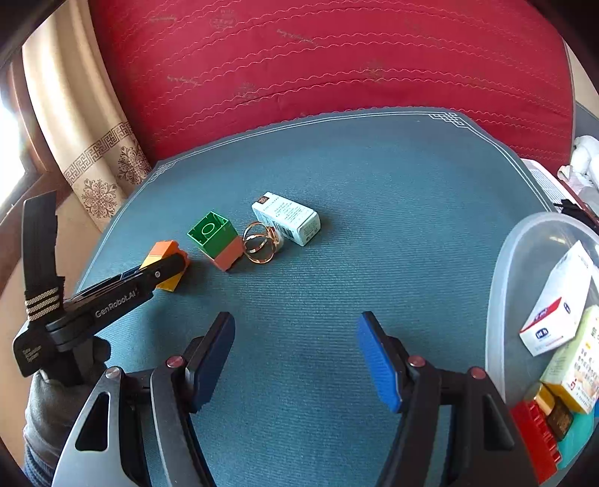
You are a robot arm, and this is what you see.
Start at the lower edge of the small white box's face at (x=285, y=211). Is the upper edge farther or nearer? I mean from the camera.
farther

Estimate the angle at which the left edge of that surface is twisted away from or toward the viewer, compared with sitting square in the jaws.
away by 17°

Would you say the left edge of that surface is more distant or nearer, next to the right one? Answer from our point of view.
more distant

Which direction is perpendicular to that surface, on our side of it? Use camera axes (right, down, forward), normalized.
[-0.28, -0.58, -0.77]

